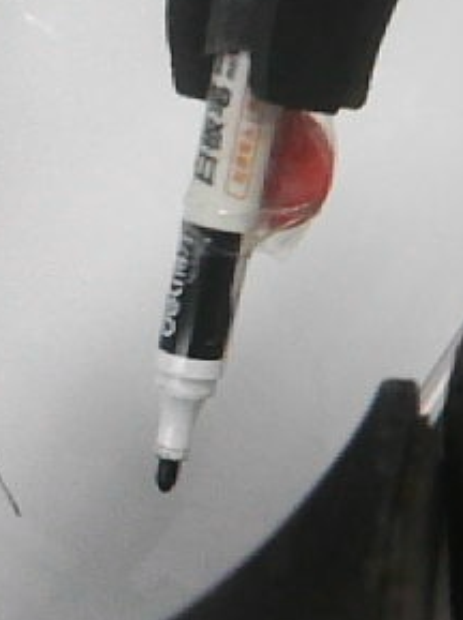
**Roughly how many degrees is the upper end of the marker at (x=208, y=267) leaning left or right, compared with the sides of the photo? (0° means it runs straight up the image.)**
12 deg right

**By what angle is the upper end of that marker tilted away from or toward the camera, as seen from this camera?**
14 deg toward the camera

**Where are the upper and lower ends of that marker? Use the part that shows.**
(x=252, y=53) and (x=162, y=490)

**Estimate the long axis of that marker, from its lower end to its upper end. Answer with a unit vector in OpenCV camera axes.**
(0.19, -0.95, -0.26)

